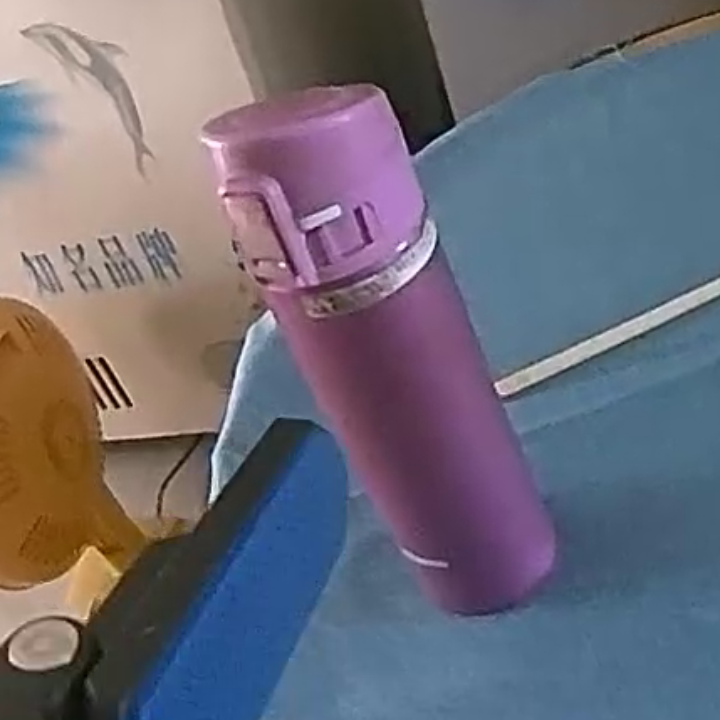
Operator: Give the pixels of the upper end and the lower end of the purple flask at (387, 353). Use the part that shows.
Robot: (291, 88) and (502, 610)
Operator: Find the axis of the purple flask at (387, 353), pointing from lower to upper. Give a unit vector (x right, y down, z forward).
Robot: [-0.31, -0.73, -0.61]
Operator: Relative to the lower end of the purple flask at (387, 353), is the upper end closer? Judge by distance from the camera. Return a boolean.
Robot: true
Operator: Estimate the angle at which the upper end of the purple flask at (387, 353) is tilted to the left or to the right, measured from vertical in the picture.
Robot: left by 22°
